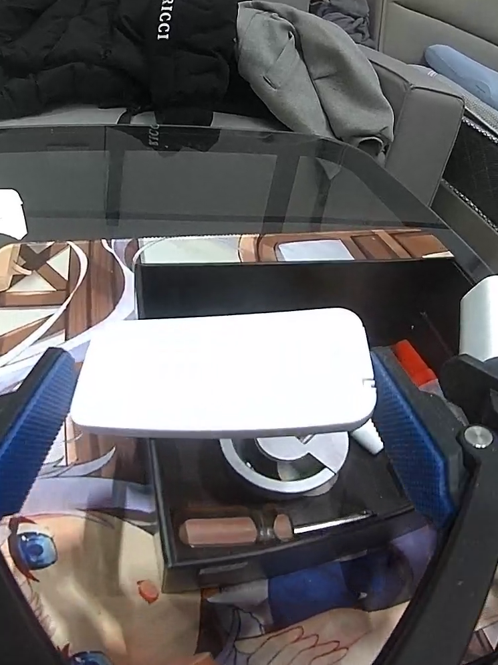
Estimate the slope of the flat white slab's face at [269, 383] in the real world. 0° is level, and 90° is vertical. 13 degrees.
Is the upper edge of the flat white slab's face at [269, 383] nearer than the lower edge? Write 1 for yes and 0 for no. 0
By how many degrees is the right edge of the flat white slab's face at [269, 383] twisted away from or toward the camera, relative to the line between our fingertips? 5 degrees toward.
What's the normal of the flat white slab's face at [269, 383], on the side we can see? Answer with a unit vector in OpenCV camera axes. (-0.02, -0.60, -0.80)
